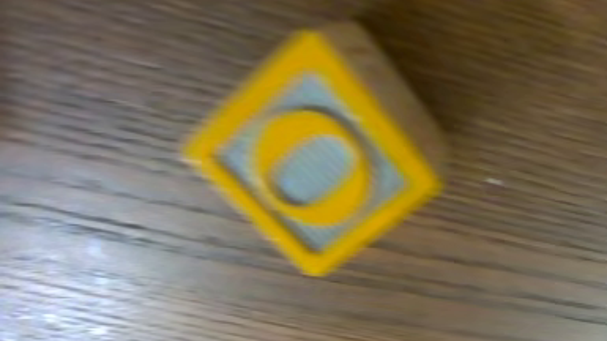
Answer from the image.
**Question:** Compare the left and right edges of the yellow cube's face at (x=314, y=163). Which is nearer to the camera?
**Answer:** right

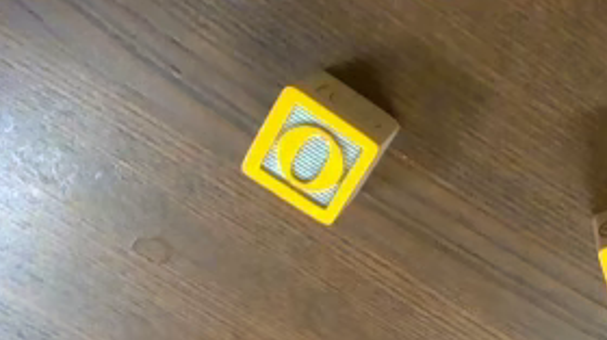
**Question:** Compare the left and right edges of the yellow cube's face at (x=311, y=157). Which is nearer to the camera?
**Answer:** right

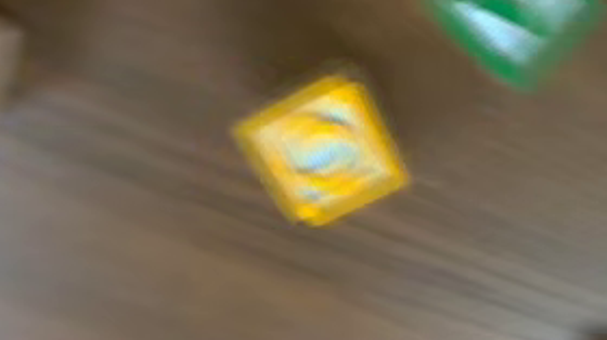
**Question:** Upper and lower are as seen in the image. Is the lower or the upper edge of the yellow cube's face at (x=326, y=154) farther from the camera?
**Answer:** lower

